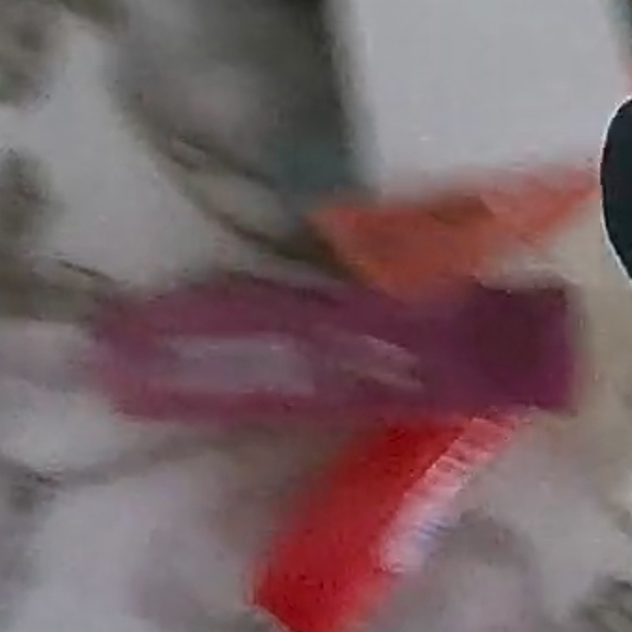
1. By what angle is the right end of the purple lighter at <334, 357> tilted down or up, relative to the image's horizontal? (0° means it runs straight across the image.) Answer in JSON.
{"direction": "none", "degrees": 0}
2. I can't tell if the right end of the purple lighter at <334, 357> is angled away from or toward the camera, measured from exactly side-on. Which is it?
Toward.
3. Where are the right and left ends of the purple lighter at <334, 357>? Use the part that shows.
<574, 350> and <93, 347>
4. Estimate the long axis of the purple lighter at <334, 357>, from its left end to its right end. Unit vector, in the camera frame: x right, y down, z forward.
[0.85, 0.00, -0.53]
